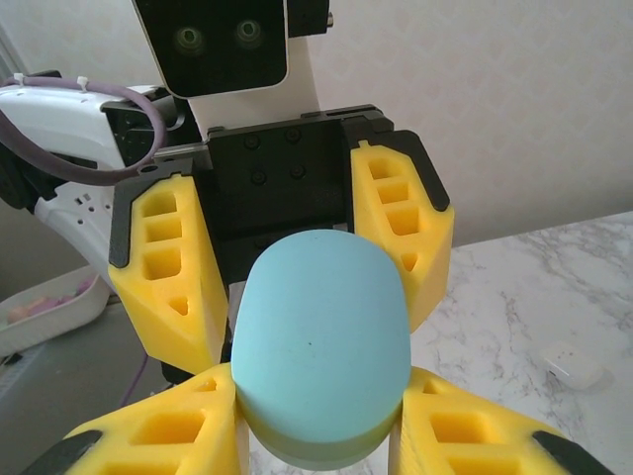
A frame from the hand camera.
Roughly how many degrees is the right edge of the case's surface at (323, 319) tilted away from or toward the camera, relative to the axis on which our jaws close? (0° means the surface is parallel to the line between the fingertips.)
0 deg.
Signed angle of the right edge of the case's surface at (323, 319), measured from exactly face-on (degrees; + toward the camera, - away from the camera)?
1
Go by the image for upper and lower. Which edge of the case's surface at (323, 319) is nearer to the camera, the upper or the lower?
Lower.
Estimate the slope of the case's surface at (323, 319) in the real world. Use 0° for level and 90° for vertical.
21 deg.
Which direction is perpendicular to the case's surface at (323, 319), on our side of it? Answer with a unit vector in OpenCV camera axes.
x=-0.02, y=-0.69, z=-0.72
